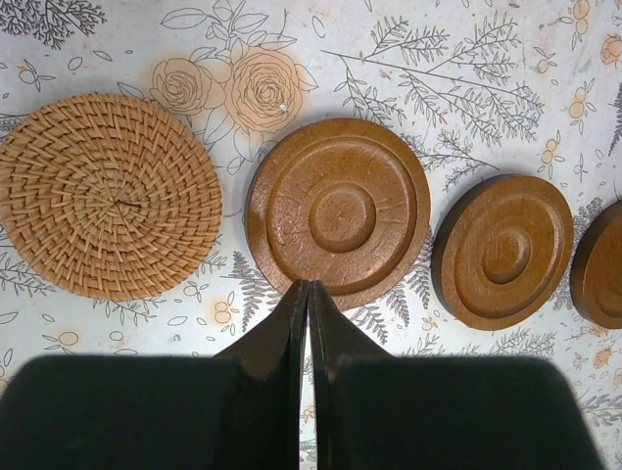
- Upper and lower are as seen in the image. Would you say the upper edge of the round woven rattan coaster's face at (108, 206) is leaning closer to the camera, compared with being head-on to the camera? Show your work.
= Normal (right, down, forward): (0.29, 0.21, -0.93)
Result: yes
